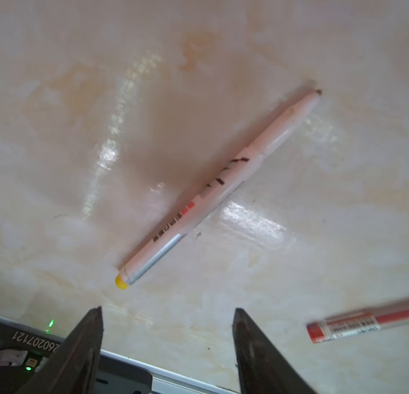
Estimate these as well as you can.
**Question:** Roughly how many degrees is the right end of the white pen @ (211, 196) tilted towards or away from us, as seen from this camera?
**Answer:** towards by 18°

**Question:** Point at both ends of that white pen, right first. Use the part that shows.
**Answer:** (321, 91) and (117, 285)

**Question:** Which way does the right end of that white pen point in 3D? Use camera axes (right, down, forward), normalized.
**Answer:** (0.72, -0.65, -0.25)

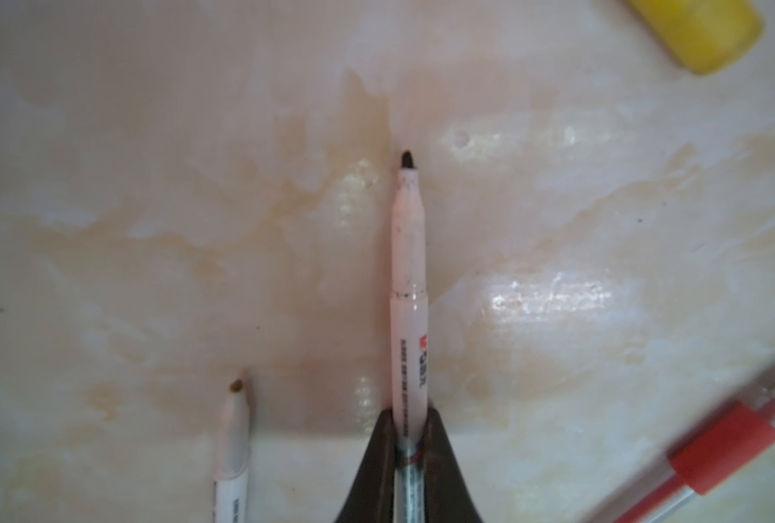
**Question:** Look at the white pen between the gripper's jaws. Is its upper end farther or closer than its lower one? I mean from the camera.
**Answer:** closer

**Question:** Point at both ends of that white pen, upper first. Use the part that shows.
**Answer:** (408, 151) and (410, 522)

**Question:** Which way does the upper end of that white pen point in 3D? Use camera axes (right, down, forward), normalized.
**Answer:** (-0.02, -0.97, -0.24)

